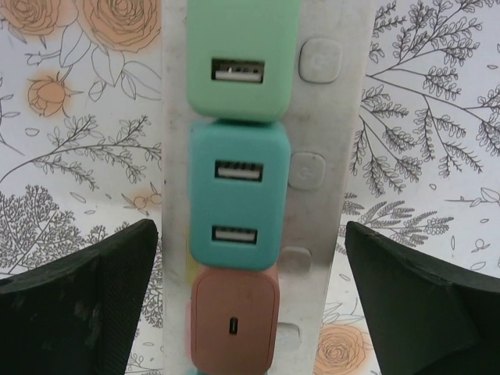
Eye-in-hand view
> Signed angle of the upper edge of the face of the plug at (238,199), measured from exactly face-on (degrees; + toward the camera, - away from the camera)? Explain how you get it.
Normal (right, down, forward): (-0.06, 0.28, -0.96)
Result: 19
